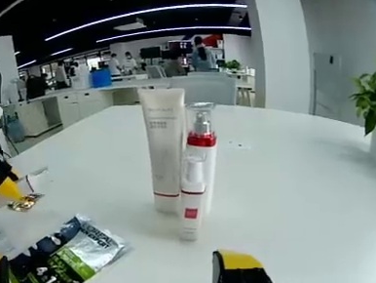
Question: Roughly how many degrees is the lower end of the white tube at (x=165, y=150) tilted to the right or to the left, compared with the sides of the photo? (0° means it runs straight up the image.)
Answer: right by 1 degree

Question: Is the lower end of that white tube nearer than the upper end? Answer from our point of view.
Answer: no

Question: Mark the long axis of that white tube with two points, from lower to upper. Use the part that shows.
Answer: (x=165, y=213) and (x=162, y=88)

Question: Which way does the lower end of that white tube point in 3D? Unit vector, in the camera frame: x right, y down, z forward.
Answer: [-0.01, 0.96, 0.29]

